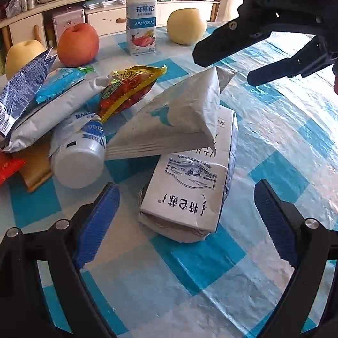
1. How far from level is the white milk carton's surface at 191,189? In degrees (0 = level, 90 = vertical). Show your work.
Normal (right, down, forward): [0.04, -0.46, -0.88]
Up: [0.04, -0.51, -0.86]
Result: 3 degrees
